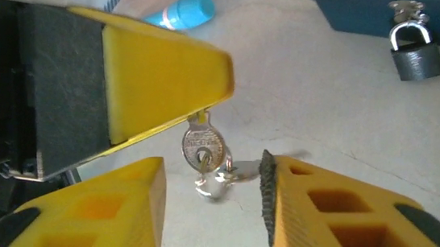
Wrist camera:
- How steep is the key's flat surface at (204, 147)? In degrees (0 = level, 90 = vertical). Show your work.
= Normal (right, down, forward): x=-0.22, y=0.27, z=-0.94
Up: x=-0.56, y=-0.29, z=-0.78
Result: 39°
